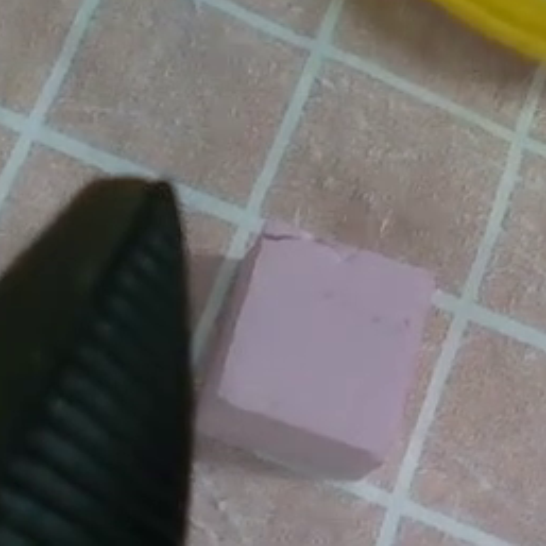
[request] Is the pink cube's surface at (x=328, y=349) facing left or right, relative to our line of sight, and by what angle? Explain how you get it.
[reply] Normal (right, down, forward): x=0.15, y=-0.24, z=-0.96
Result: right by 10°
